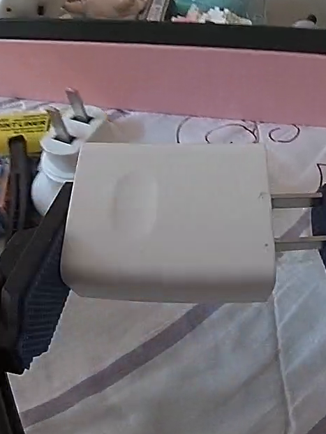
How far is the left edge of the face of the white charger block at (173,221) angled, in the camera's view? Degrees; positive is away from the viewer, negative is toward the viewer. 1
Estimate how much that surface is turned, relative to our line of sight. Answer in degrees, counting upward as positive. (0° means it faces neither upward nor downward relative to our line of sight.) 25
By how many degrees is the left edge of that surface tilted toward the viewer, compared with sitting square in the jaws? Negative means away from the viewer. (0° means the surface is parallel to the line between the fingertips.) 2
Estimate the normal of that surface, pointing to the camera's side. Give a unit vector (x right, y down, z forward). x=-0.03, y=-0.43, z=-0.90
